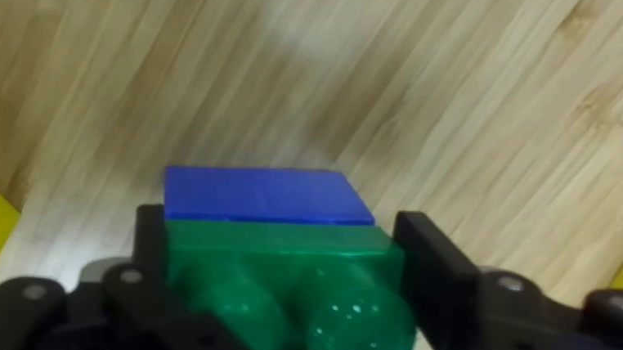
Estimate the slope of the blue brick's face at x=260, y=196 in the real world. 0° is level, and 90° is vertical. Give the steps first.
Normal (right, down, forward): [0.12, -0.95, -0.30]
Up: [0.22, 0.39, -0.89]
Result: 85 degrees
